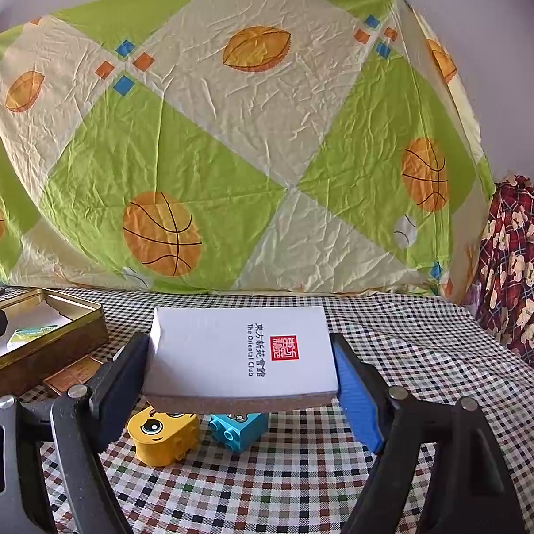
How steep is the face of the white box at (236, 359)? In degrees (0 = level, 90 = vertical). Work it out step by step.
Normal (right, down, forward): x=0.07, y=-0.66, z=-0.75
Up: x=0.03, y=-0.97, z=-0.26
Result: 33°

